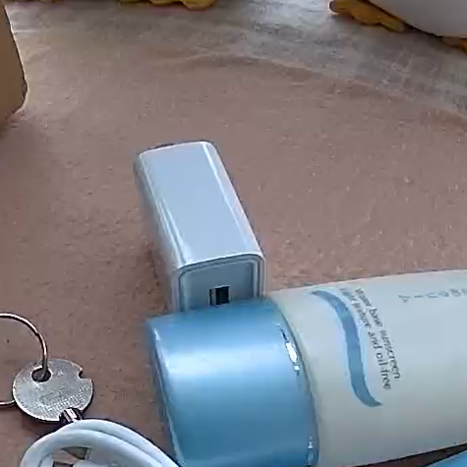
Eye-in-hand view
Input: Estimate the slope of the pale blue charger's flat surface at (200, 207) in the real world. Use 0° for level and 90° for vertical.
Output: 1 deg
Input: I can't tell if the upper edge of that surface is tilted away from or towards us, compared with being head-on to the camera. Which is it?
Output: Away
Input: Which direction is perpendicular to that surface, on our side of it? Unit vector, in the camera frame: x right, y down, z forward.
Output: (0.03, -0.72, -0.69)
